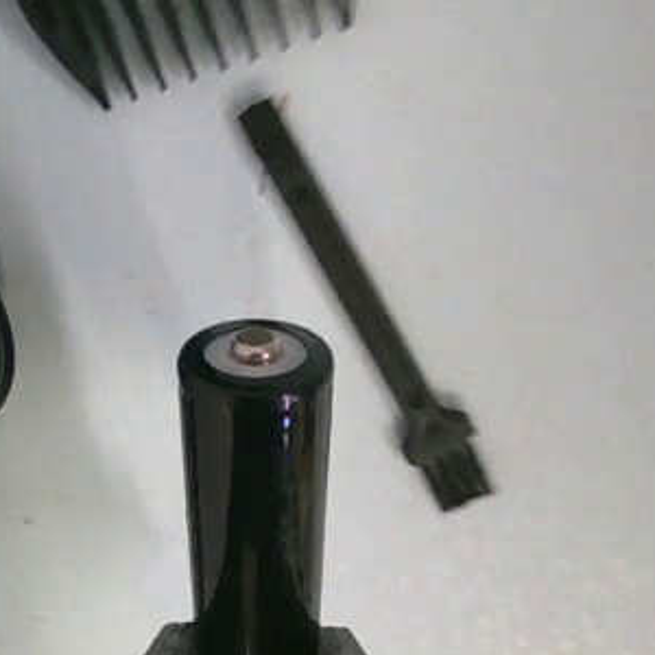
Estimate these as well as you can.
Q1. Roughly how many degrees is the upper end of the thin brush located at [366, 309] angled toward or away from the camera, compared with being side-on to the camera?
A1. 19° toward

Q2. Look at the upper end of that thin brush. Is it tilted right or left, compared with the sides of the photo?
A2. left

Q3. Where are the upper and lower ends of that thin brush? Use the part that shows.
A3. [254, 105] and [472, 500]

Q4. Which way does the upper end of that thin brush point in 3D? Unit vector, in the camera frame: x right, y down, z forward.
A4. x=-0.49, y=-0.82, z=-0.30

